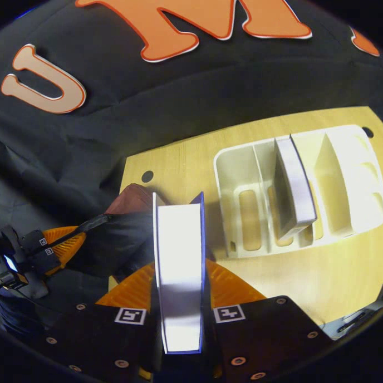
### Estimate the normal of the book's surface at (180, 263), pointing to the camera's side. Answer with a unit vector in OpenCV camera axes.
x=-0.03, y=-0.19, z=-0.98

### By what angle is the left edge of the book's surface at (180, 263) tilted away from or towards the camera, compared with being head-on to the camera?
away by 5 degrees

